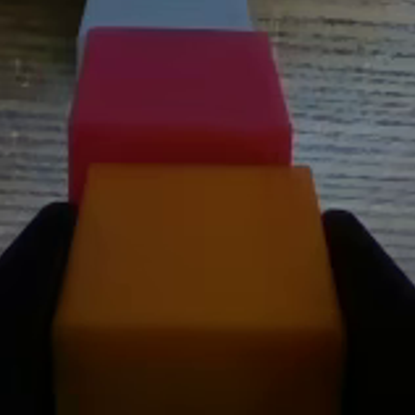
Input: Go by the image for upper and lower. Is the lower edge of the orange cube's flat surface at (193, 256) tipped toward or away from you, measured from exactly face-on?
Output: Toward me.
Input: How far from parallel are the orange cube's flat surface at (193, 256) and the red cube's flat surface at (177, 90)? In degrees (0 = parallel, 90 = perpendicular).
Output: 4 deg.
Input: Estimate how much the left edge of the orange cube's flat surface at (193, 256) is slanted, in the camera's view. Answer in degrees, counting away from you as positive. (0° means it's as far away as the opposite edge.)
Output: -1
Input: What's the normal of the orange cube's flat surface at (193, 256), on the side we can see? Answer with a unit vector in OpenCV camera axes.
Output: (0.03, -0.71, -0.71)
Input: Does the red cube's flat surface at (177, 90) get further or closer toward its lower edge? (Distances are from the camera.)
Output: Closer.
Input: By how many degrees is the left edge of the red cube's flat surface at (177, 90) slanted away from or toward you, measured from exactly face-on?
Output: 1 deg toward me.
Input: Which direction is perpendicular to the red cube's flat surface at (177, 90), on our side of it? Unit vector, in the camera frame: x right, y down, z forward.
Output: (0.03, -0.76, -0.65)
